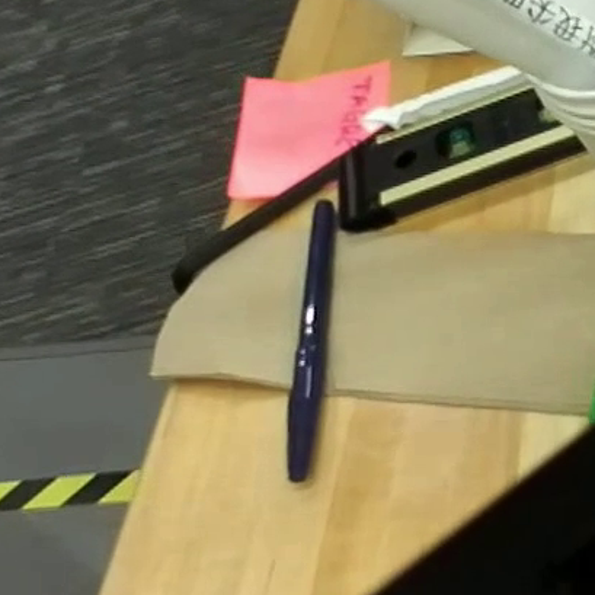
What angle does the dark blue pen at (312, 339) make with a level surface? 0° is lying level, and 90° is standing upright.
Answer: 1 degree
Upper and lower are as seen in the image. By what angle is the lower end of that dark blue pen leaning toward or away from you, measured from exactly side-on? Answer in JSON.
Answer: {"direction": "toward", "degrees": 30}
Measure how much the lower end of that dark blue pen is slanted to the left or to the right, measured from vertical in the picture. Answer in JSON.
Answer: {"direction": "left", "degrees": 6}
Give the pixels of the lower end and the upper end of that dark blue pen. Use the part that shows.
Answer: (297, 482) and (326, 201)
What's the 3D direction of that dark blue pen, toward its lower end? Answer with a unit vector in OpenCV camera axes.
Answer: x=-0.08, y=0.85, z=-0.52
